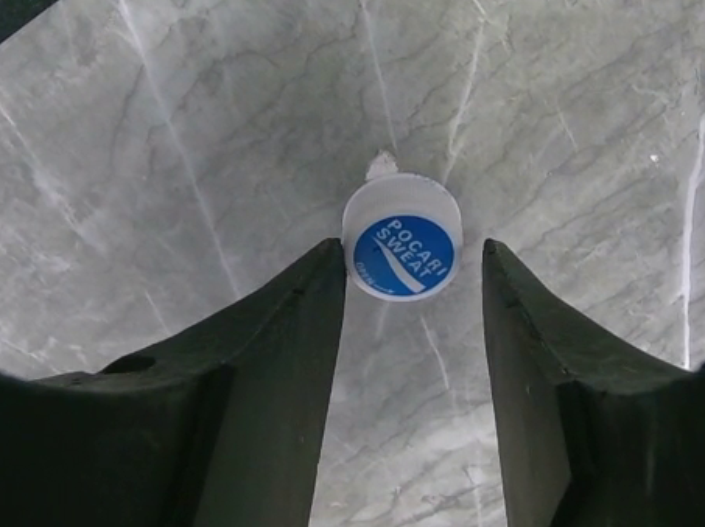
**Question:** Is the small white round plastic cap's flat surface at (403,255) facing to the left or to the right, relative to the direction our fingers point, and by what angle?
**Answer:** to the right by 7°

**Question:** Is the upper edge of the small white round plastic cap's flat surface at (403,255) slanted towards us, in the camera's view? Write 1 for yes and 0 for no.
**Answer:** 1

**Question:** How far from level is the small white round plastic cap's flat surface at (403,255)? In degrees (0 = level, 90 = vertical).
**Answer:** 10°

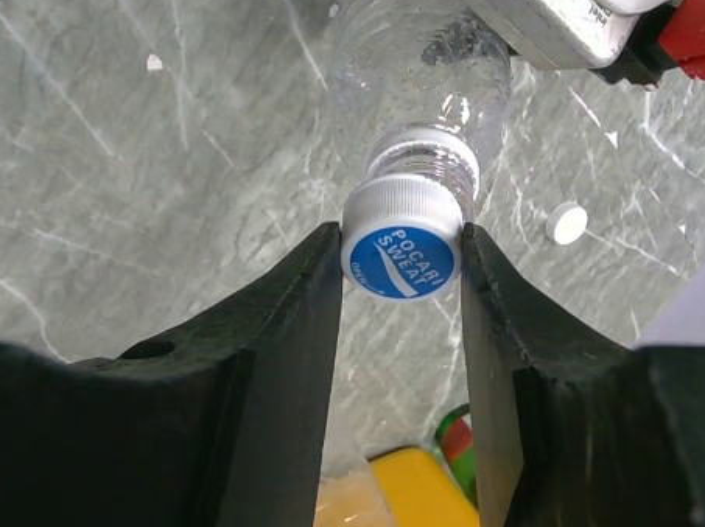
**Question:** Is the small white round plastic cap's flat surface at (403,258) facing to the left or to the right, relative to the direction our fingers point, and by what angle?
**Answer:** 0°

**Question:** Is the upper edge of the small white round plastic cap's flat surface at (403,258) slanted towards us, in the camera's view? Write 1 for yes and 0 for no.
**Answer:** 1

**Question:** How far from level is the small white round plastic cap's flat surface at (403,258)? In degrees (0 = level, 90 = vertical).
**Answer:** 30°

